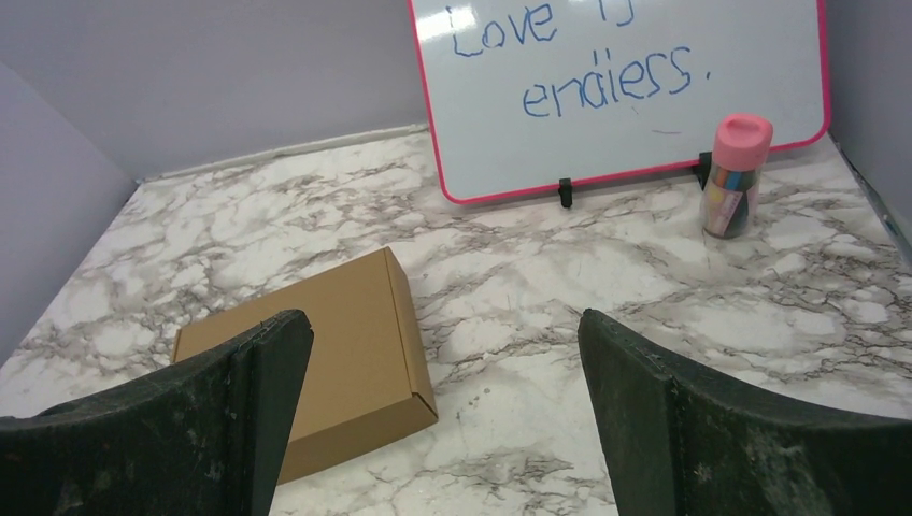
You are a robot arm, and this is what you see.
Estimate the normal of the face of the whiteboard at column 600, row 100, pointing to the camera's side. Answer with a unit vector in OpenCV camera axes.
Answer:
[-0.26, 0.18, -0.95]
